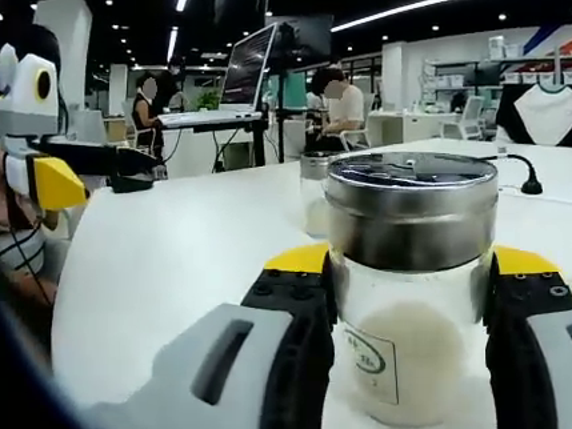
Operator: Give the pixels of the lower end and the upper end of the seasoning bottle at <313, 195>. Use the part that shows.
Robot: <314, 239> and <313, 151>
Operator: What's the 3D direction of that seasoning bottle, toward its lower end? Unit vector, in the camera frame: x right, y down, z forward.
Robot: (0.03, 0.92, 0.38)
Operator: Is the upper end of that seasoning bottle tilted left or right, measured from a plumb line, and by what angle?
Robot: right by 4°
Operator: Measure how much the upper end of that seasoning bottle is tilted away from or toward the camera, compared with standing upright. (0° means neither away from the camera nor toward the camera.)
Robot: toward the camera by 1°
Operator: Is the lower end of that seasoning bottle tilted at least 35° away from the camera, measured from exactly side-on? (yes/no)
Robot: no
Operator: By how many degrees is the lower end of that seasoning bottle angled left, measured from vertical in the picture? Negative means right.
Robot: -1
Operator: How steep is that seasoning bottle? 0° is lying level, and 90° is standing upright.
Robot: 86°
